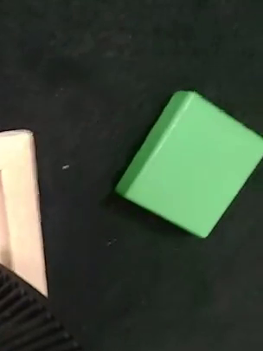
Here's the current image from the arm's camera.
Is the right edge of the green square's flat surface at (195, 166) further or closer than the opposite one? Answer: further
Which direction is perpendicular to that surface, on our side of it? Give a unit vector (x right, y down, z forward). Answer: (0.47, 0.26, -0.84)
